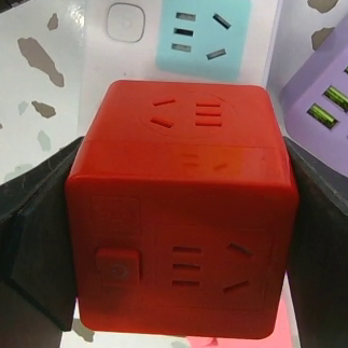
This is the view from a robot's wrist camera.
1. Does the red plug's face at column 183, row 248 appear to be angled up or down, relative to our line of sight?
Down
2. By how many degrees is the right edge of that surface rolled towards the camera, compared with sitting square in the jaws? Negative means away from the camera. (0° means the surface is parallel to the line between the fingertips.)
2
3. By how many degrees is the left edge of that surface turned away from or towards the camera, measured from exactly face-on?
3 degrees away
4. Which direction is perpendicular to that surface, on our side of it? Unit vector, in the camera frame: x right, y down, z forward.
(-0.06, 0.55, -0.83)
